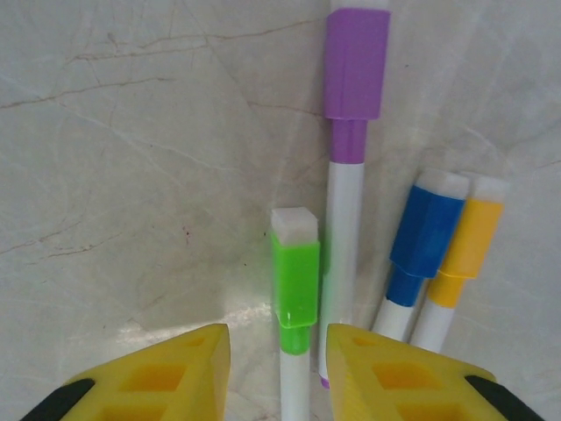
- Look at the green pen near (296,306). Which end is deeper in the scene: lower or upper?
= lower
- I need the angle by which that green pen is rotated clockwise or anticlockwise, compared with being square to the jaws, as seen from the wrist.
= 1 degree anticlockwise
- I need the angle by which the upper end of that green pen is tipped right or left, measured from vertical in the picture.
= 0 degrees
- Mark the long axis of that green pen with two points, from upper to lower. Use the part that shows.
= (296,207) and (295,420)
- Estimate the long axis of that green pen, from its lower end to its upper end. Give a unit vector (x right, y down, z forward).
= (-0.01, -0.92, -0.39)
